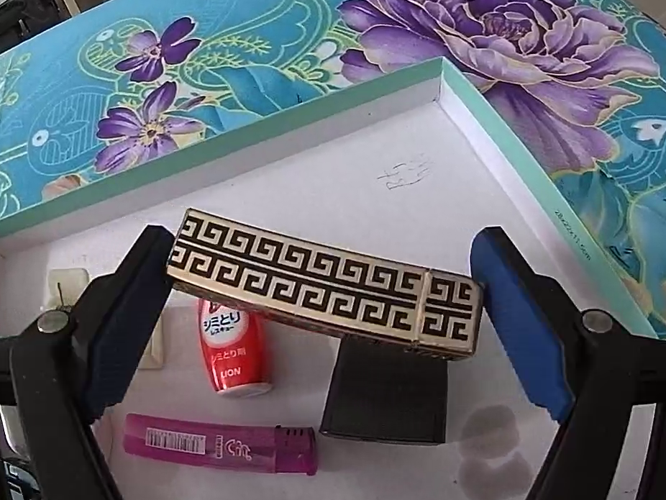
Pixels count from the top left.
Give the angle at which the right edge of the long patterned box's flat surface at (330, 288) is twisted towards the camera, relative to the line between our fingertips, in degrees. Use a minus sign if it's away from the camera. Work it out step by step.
Normal (right, down, forward): x=0.04, y=-0.33, z=-0.94
Line between the fingertips: x=1.00, y=0.00, z=0.03
Result: 0
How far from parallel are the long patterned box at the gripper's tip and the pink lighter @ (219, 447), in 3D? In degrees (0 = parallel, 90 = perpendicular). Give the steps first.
Ends: left (172, 242); right (483, 322)
Axis, right to left (right, down, forward): x=-0.97, y=-0.25, z=0.05
Other ends: right (317, 452); left (122, 431)
Other axis, left to right: x=0.99, y=-0.07, z=-0.10
Result: 19 deg
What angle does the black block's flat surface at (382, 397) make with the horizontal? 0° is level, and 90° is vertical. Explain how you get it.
Normal (right, down, forward): x=-0.10, y=-0.45, z=-0.89
Up: x=-0.12, y=-0.39, z=-0.91
Result: 4 deg
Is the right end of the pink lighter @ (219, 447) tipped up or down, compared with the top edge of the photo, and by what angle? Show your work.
Ends: right (317, 452); left (122, 431)
Result: down by 6 deg
